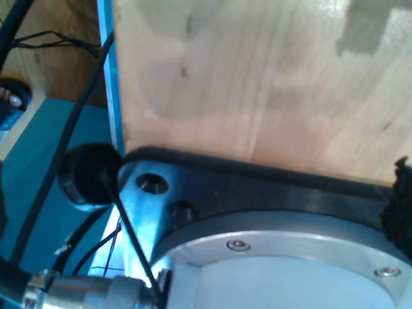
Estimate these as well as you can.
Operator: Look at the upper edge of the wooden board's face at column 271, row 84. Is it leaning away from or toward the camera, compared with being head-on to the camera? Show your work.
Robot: Normal (right, down, forward): [-0.13, 0.70, -0.70]
Result: Toward
